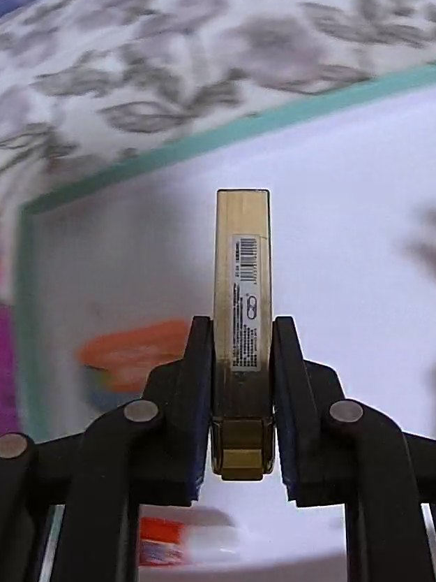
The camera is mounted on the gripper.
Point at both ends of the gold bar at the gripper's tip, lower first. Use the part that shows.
(242, 480) and (244, 190)
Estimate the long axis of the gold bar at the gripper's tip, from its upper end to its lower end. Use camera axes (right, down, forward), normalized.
x=-0.03, y=0.97, z=-0.23
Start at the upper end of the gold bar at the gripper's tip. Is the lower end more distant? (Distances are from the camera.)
No
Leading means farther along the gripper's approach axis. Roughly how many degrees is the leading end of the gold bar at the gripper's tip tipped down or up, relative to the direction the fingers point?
Up by 52 degrees
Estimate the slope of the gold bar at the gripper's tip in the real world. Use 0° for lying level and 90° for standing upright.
1 degree
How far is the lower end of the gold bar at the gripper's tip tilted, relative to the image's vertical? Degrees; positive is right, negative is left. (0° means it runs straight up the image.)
-1
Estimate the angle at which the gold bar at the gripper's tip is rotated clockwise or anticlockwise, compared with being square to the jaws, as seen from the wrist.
Clockwise by 1 degree
